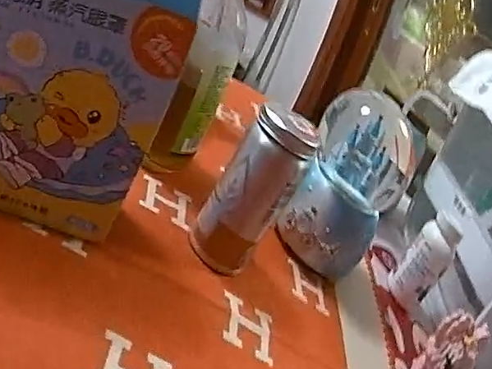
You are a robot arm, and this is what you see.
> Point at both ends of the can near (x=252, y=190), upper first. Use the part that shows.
(x=293, y=111) and (x=205, y=265)
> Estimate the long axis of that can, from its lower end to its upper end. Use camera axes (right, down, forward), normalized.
[0.50, -0.79, -0.34]
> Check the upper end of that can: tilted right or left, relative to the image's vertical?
Right.
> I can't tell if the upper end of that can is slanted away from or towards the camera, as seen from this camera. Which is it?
Towards.
